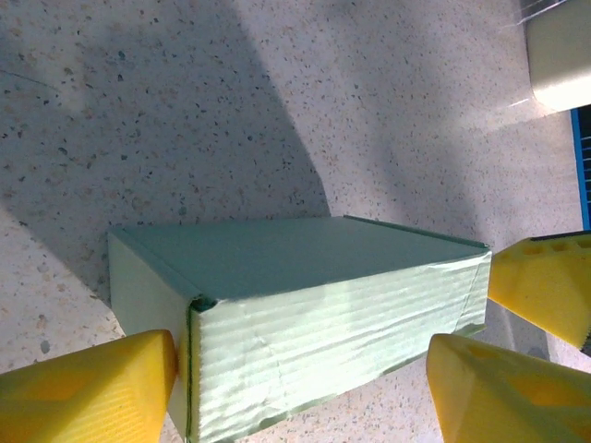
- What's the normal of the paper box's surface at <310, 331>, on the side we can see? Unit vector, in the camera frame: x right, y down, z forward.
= (0.58, 0.13, -0.80)
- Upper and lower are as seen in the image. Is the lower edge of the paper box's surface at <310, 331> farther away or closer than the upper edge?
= farther away
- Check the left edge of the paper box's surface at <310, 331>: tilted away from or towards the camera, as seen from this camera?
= towards the camera
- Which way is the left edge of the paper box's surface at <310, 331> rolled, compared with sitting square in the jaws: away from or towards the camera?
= towards the camera
